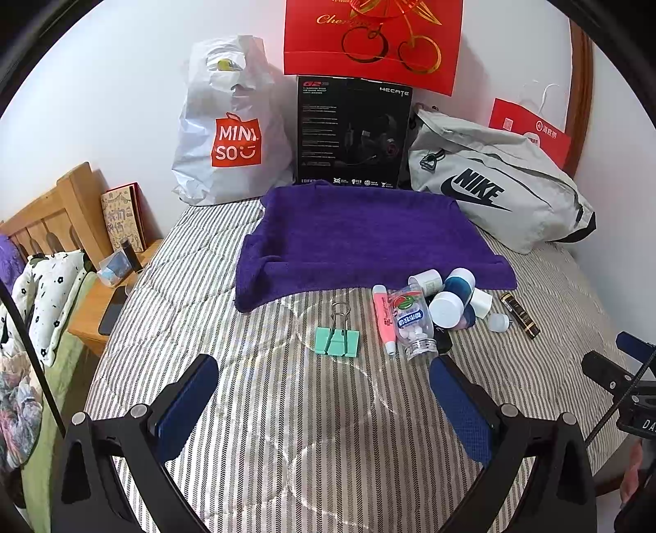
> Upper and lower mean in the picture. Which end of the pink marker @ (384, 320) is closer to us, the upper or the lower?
lower
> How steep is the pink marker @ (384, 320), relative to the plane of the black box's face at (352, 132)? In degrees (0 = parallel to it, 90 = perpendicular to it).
88°
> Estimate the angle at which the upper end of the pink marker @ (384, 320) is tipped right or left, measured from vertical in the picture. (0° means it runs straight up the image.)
11° left
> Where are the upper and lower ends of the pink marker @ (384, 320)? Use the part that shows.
(377, 284) and (391, 356)
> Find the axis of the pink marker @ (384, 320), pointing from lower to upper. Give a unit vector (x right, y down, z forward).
(-0.03, -0.70, 0.71)
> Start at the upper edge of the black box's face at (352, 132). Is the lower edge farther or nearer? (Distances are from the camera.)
farther
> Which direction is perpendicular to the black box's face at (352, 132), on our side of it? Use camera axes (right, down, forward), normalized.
(0.02, 0.67, -0.74)
